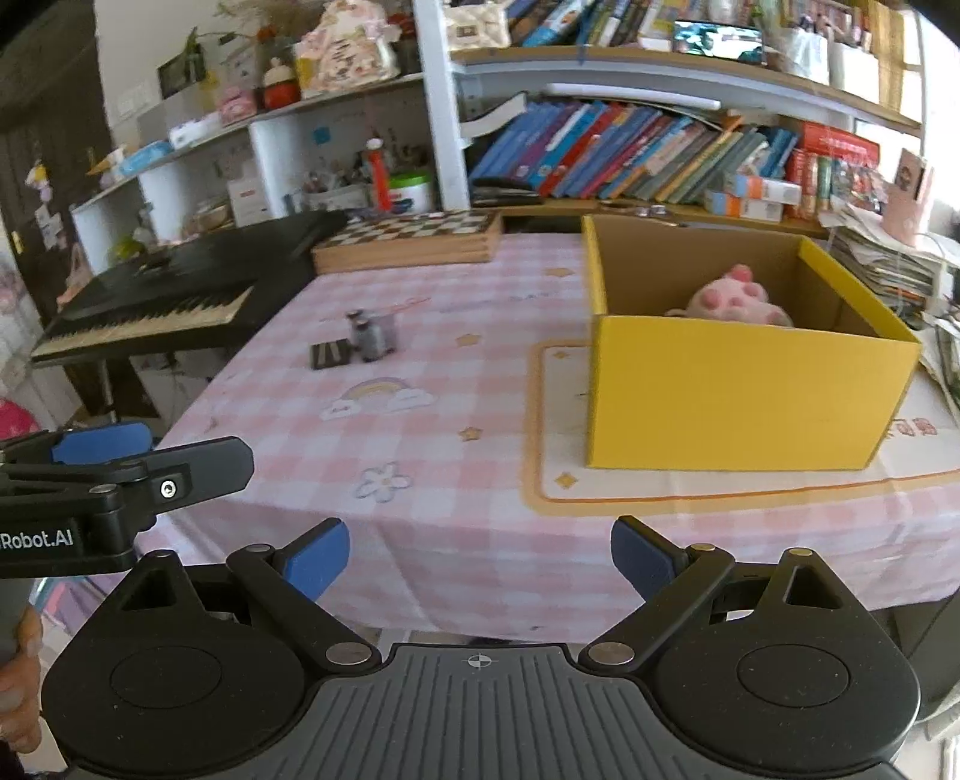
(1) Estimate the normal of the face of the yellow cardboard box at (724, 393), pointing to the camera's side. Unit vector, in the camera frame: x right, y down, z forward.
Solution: x=-0.17, y=0.60, z=-0.78
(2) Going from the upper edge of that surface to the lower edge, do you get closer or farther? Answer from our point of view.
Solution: Farther
